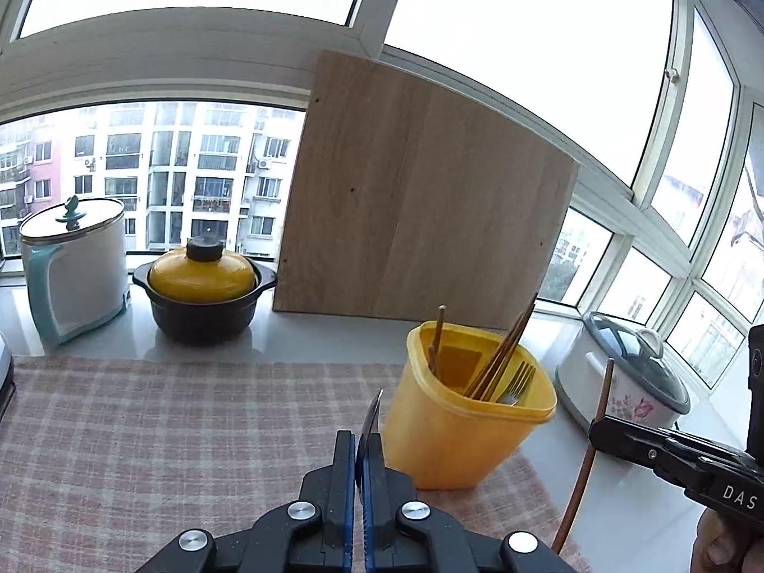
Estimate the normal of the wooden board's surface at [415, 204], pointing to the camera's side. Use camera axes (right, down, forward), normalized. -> (0.35, 0.38, -0.86)
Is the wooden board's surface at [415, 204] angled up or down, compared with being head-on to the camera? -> Down.
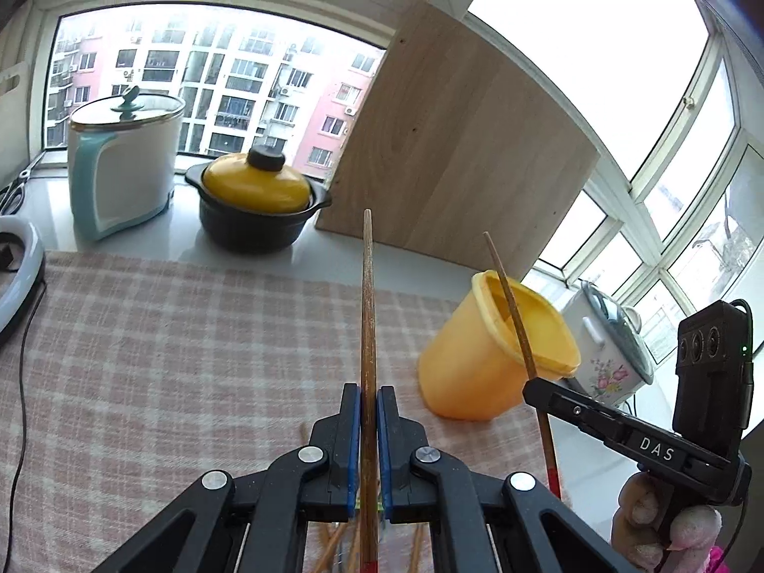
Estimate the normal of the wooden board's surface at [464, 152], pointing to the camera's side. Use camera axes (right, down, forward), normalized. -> (0.31, 0.62, -0.73)
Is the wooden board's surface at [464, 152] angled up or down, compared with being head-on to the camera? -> Down.
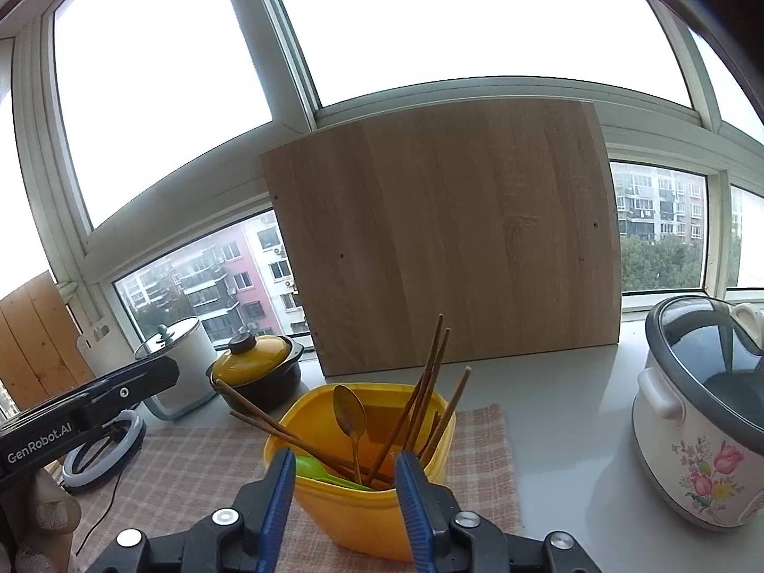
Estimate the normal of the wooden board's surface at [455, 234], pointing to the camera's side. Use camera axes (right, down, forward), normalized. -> (-0.13, 0.24, -0.96)
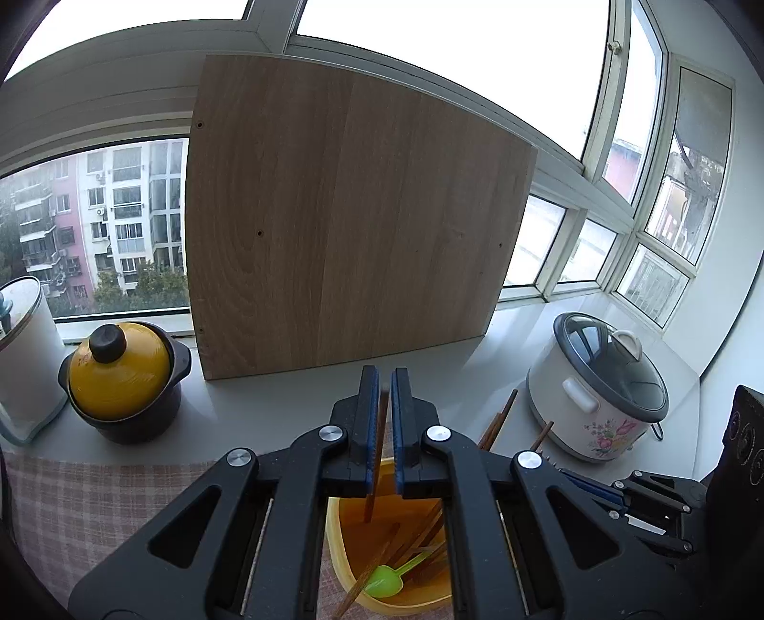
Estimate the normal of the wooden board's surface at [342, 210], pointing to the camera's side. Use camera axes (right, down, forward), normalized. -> (0.47, 0.47, -0.75)
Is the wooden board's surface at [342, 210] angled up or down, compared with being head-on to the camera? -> Down.
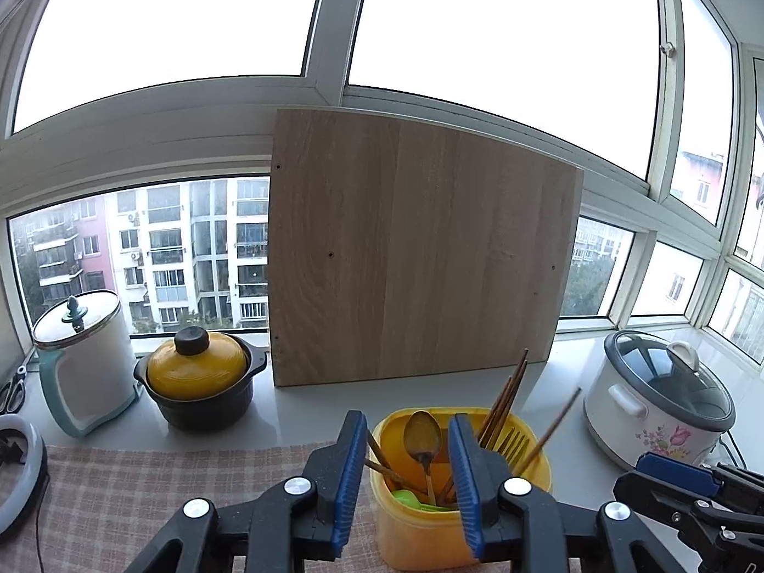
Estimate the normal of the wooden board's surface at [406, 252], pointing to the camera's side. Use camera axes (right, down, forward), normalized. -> (0.28, 0.26, -0.93)
